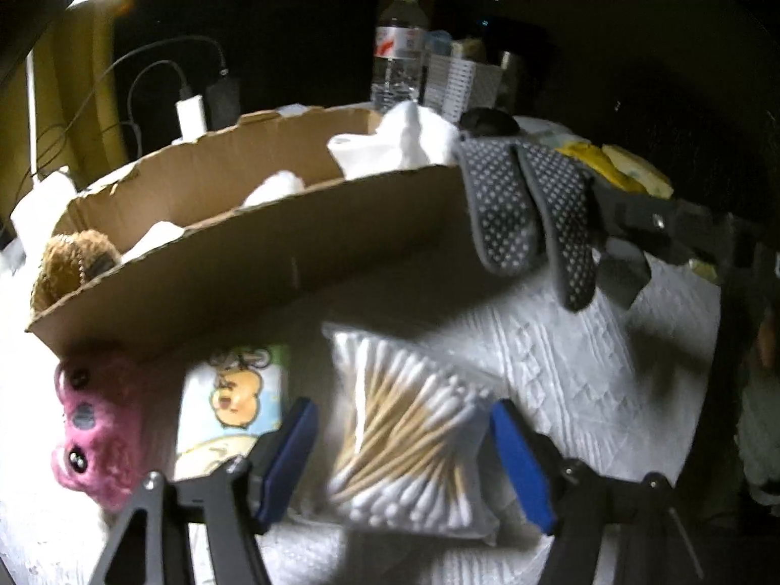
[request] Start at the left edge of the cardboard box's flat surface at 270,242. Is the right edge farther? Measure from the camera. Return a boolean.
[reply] true
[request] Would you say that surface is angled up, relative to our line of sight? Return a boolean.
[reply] false
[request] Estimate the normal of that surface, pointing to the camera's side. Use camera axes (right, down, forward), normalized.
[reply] (0.52, 0.75, -0.40)
